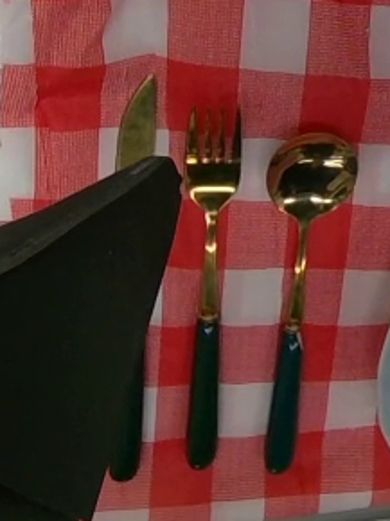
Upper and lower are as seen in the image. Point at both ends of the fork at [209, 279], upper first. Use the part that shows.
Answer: [215, 109] and [202, 468]
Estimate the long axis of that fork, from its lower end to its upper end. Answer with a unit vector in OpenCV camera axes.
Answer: [0.00, -0.87, -0.49]
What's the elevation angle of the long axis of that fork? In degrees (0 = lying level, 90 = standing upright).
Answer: 2°.
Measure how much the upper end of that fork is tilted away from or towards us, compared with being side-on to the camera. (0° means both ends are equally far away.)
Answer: Towards by 32°.
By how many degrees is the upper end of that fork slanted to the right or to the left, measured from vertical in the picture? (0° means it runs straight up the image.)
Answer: Right by 2°.
